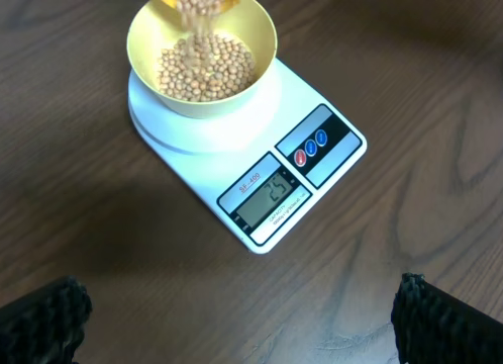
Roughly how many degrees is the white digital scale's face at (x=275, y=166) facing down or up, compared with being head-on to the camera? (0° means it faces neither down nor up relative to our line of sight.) 18° up
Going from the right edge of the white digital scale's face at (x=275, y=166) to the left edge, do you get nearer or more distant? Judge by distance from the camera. Nearer
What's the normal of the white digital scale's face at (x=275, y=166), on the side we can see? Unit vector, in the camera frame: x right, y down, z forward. [0.11, -0.26, -0.96]
